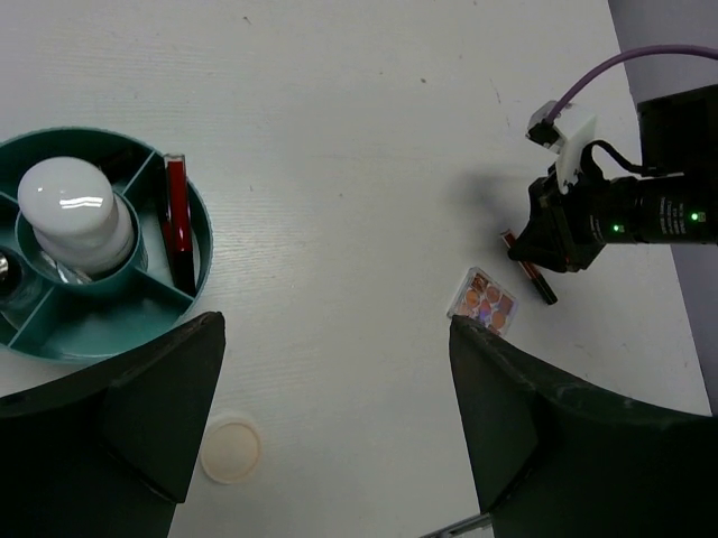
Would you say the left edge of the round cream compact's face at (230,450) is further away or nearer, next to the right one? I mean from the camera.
nearer

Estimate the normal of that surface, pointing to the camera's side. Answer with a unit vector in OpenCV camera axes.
[0.41, -0.21, -0.89]

